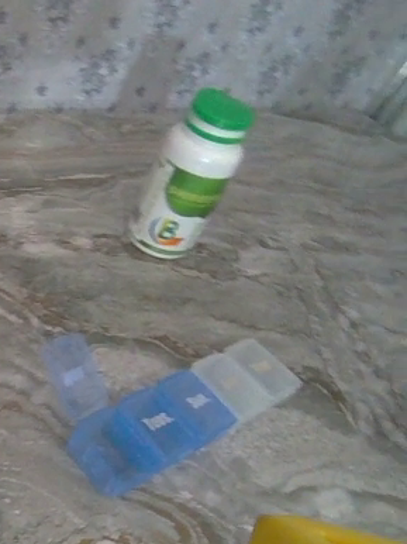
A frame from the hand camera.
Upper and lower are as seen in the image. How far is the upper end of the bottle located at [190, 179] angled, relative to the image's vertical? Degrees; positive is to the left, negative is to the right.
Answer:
-24
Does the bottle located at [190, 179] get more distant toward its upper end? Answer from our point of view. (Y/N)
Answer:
N
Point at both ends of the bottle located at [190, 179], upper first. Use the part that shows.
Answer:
[228, 93] and [155, 256]
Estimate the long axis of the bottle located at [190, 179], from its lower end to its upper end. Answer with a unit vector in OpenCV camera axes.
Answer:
[0.38, -0.79, -0.48]
